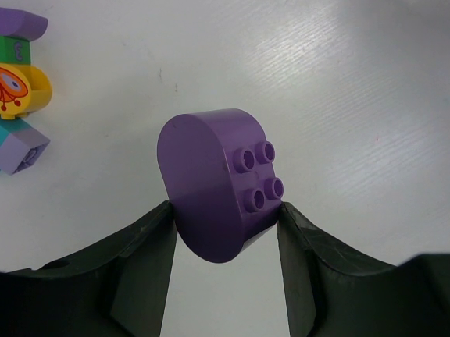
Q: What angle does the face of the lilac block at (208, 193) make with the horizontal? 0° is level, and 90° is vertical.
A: 37°
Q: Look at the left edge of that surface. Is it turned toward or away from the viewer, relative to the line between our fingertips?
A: away from the viewer
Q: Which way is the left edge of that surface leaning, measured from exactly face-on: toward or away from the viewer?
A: away from the viewer
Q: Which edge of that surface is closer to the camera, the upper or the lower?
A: the upper edge
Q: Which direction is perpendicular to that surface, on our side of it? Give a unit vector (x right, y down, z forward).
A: x=-0.60, y=0.24, z=-0.77
